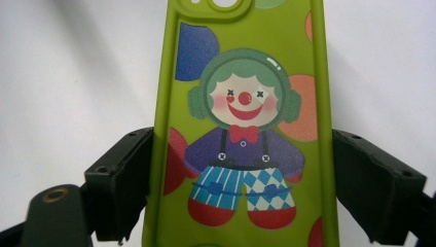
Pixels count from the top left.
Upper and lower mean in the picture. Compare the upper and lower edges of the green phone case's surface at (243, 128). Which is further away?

The upper edge

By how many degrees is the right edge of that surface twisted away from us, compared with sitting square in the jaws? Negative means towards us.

-2

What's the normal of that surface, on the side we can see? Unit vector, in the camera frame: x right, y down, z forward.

[-0.03, -0.20, -0.98]

